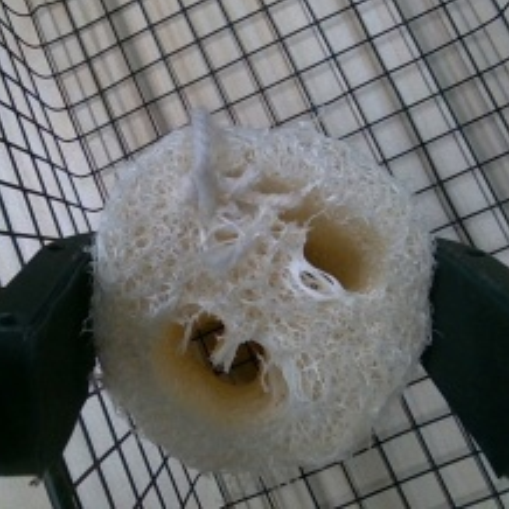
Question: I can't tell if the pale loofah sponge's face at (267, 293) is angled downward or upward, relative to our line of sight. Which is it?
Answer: Downward.

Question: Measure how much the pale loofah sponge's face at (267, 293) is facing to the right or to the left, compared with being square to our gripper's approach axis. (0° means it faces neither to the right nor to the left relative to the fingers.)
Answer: 1° to the left.

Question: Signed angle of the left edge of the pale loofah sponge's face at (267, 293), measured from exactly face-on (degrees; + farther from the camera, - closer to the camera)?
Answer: -6

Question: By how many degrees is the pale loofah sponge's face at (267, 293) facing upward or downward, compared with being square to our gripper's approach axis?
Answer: 15° upward.

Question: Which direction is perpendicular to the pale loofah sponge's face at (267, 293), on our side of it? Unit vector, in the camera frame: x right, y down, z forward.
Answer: x=0.08, y=0.10, z=-0.99

